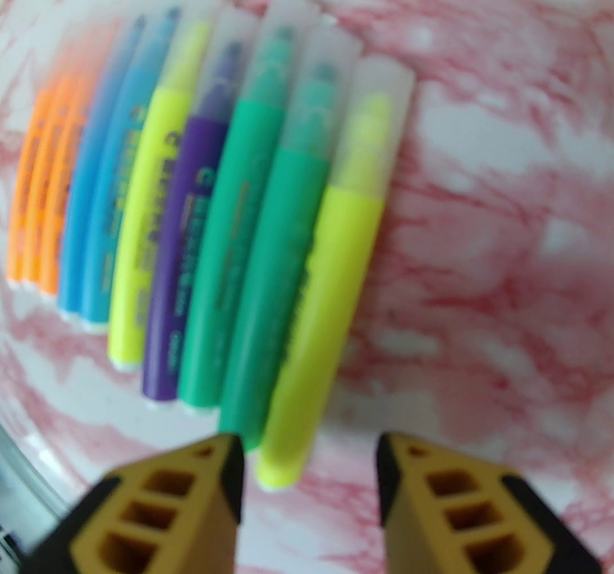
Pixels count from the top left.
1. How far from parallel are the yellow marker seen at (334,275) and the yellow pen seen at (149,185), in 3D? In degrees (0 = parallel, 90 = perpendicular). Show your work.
Ends: upper (389,57); lower (272,490)
Axis, lower to upper (right, down, forward): x=0.25, y=-0.95, z=-0.19
Other ends: upper (205,9); lower (124,371)
Other axis, lower to upper: x=0.24, y=-0.95, z=-0.21
Result: 1°
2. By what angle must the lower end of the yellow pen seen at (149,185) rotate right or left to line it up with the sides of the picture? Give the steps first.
Ends: lower (124,371); upper (205,9)
Result: turn it right by 13°
